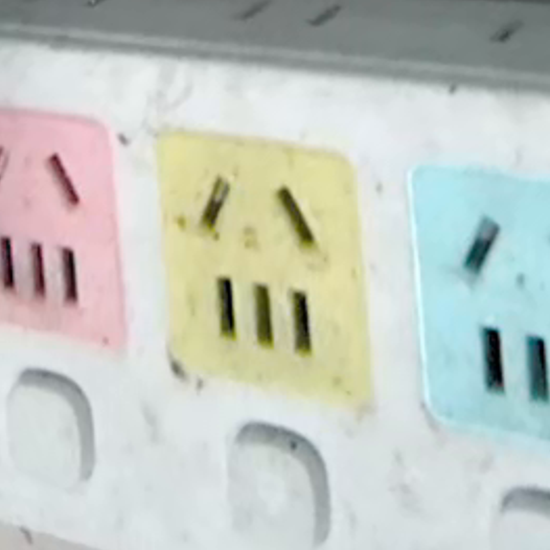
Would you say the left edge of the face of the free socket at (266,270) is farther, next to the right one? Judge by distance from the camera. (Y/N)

Y

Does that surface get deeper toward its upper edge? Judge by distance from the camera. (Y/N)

N

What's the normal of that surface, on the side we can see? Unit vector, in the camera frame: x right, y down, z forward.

[-0.49, 0.42, -0.77]

